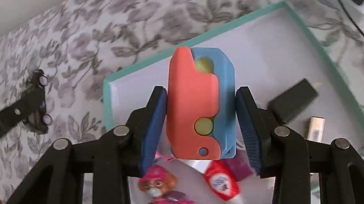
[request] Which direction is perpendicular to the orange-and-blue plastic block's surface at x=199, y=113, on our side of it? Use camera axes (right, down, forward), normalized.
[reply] x=0.05, y=-0.08, z=-1.00
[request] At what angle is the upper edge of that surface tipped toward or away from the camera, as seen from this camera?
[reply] 2 degrees away.
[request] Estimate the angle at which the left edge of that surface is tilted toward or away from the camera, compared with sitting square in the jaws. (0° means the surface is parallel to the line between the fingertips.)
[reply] 7 degrees toward.
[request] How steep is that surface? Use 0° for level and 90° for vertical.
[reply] 26 degrees.
